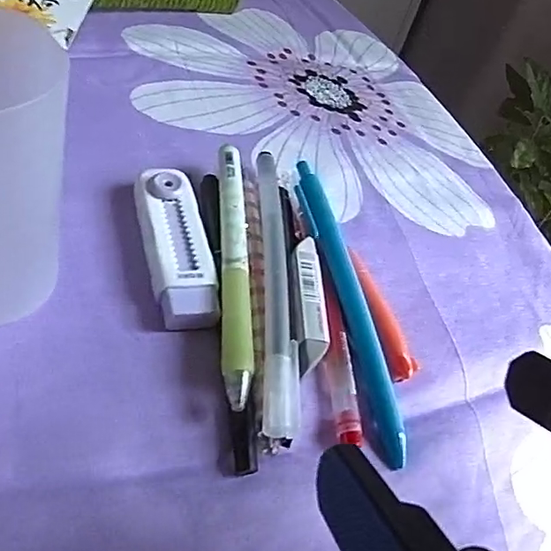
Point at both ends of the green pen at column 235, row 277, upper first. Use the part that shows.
column 228, row 145 and column 237, row 411
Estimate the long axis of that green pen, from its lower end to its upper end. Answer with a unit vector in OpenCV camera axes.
(-0.07, -0.79, 0.61)
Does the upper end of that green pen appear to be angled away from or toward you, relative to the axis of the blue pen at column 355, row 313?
away
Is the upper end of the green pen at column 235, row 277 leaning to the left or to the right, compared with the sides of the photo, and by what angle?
2° left
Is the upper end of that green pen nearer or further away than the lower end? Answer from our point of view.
further away
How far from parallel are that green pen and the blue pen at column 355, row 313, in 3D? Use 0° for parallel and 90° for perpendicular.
15°
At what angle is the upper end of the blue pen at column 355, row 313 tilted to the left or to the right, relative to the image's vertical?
18° left
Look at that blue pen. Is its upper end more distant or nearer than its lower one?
more distant
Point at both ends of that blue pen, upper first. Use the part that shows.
column 298, row 161 and column 398, row 469
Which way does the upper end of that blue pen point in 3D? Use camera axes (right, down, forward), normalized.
(-0.26, -0.86, 0.44)
